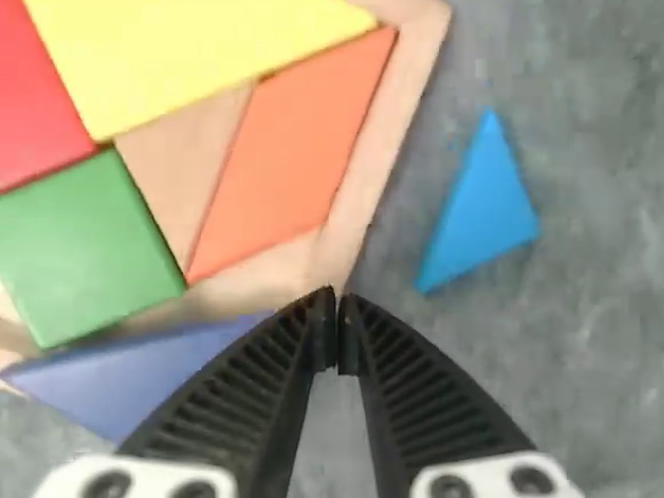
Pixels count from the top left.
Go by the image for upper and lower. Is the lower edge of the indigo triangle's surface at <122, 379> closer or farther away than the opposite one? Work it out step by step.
Normal (right, down, forward): x=0.08, y=0.18, z=-0.98
Result: Farther away.
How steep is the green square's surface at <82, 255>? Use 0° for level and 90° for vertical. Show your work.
Normal (right, down, forward): x=0.01, y=0.17, z=-0.98
Up: x=0.03, y=0.18, z=-0.98
Result: 2 degrees.
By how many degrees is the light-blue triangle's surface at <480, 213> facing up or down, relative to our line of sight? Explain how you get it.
Normal (right, down, forward): x=0.00, y=0.20, z=-0.98
Result: Down by 8 degrees.
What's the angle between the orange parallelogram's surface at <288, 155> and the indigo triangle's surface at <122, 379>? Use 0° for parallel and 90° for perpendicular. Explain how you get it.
Normal (right, down, forward): x=0.06, y=0.19, z=-0.98
Other normal: x=0.08, y=0.18, z=-0.98
Result: 1 degree.
